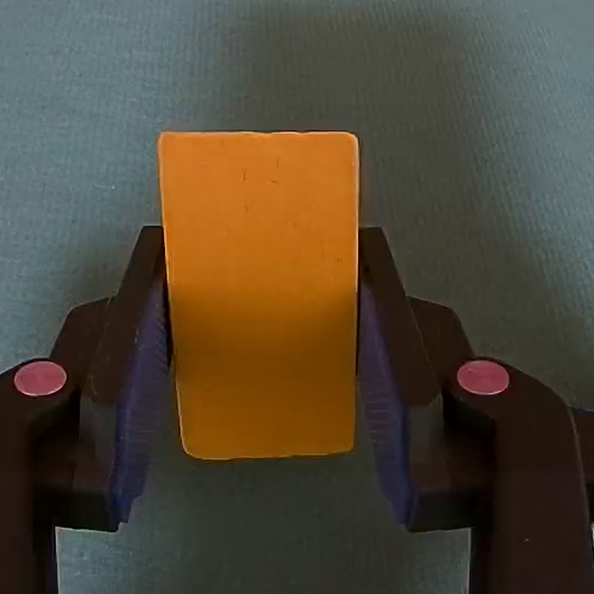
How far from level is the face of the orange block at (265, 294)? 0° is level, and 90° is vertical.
51°
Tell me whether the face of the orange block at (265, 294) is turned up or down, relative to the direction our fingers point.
Up
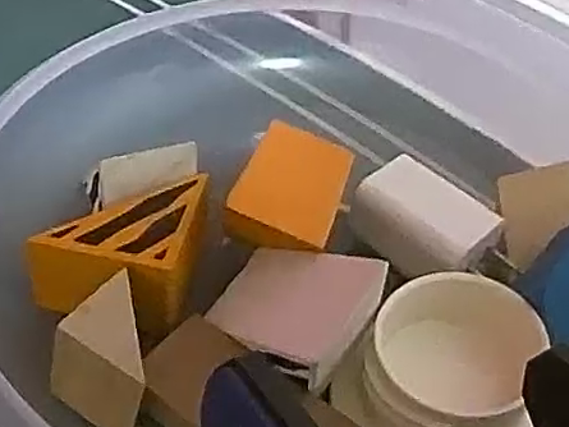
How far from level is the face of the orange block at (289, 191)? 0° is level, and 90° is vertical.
10°
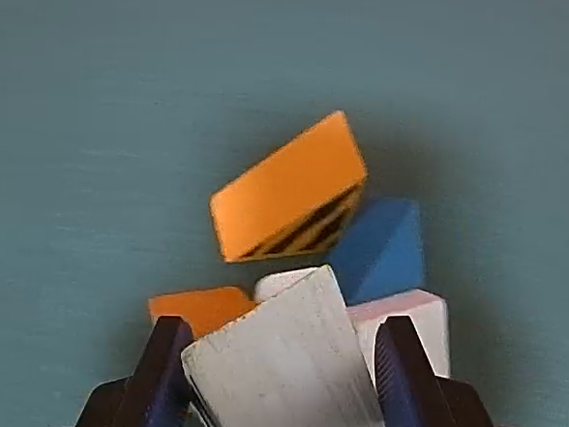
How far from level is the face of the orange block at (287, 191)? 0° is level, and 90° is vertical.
45°
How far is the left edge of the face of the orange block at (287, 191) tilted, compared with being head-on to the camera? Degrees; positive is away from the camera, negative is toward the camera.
36
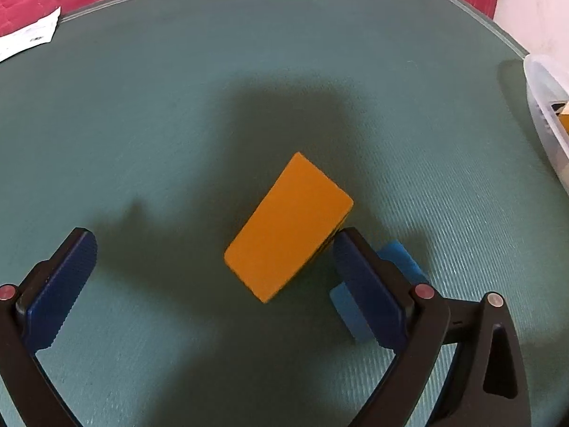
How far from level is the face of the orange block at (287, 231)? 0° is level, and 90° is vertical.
43°
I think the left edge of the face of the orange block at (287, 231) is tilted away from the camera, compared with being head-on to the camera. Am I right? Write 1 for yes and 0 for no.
1
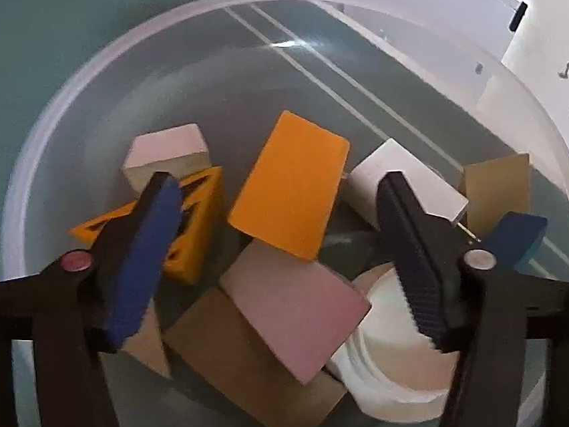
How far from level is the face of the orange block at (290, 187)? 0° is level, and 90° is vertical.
13°
